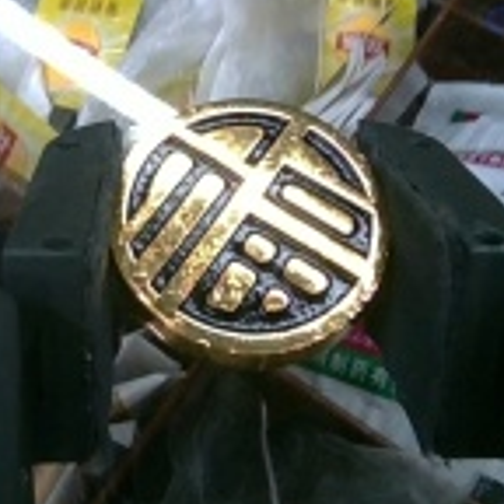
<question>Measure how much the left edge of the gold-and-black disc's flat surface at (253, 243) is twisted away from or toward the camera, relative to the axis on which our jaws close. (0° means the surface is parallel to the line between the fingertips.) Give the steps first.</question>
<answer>Normal (right, down, forward): x=0.04, y=-0.39, z=-0.92
Line between the fingertips: x=0.99, y=0.00, z=0.11
Result: 4° away from the camera</answer>
